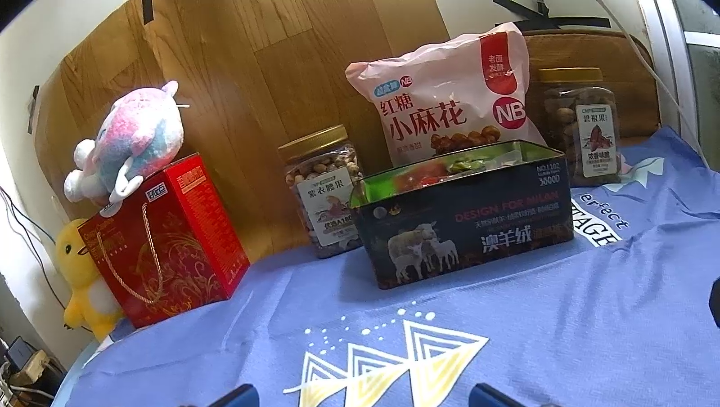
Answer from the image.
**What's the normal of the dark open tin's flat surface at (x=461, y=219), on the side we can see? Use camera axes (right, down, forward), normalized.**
x=-0.04, y=0.27, z=-0.96

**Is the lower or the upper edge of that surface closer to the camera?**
upper

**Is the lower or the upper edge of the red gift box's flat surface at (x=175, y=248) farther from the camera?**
lower

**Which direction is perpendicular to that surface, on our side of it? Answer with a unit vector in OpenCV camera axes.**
x=0.01, y=0.28, z=-0.96

